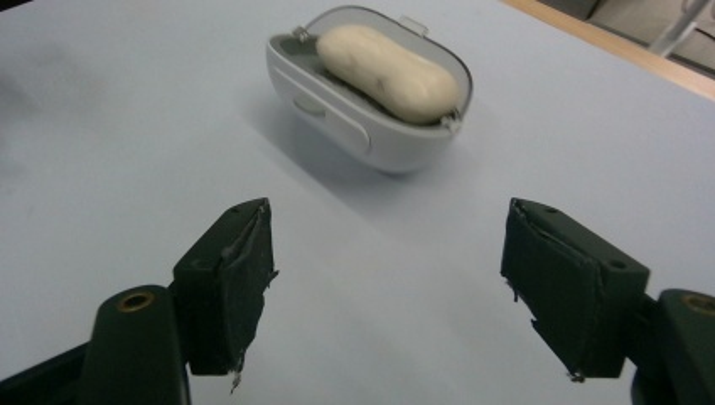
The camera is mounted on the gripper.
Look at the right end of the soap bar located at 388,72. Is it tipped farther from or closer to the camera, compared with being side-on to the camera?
closer to the camera

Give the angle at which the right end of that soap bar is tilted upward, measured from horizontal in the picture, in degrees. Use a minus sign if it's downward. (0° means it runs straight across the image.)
-31

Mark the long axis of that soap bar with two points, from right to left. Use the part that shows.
452,111 and 321,32

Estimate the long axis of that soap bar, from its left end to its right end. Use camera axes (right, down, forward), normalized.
[0.75, 0.58, -0.31]

